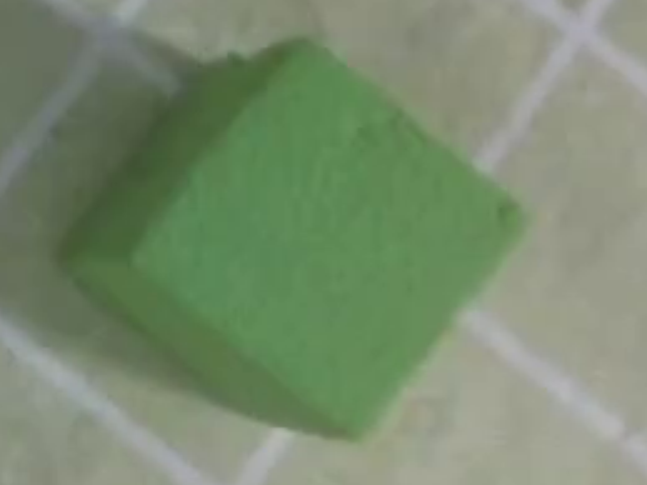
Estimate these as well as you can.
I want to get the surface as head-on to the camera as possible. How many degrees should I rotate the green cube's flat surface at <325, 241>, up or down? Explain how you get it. Normal (right, down, forward): [0.35, -0.04, -0.94]
Result: turn it down by 3°
